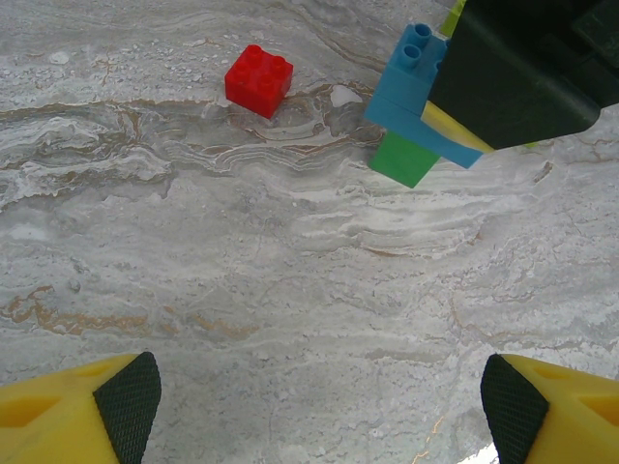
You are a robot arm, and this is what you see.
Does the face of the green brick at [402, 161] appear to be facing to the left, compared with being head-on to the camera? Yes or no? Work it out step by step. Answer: Normal (right, down, forward): (-0.46, 0.81, -0.37)
Result: yes
